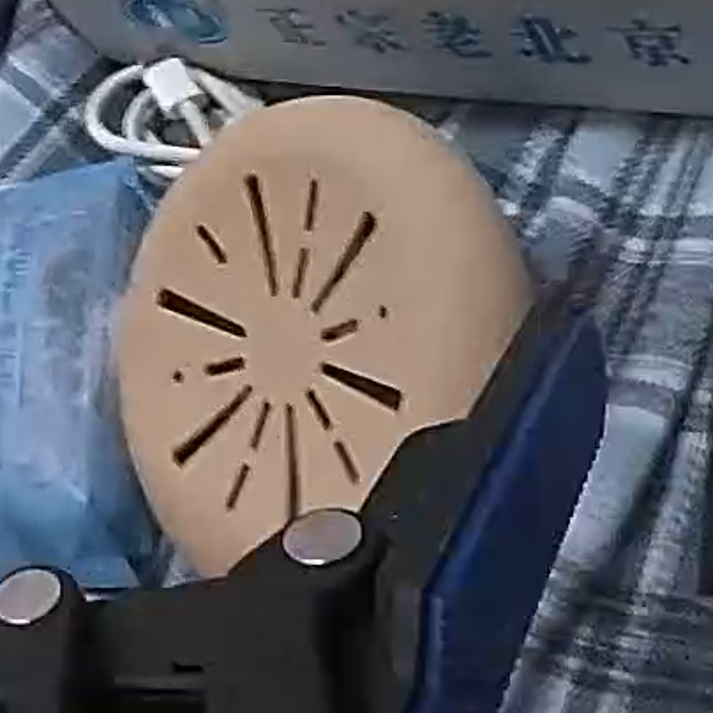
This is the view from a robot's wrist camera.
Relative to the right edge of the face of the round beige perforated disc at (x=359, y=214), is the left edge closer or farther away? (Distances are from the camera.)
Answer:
Farther away.
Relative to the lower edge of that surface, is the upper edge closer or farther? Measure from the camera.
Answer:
Farther.
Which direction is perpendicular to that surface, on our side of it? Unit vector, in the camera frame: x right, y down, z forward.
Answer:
[-0.60, -0.12, -0.79]
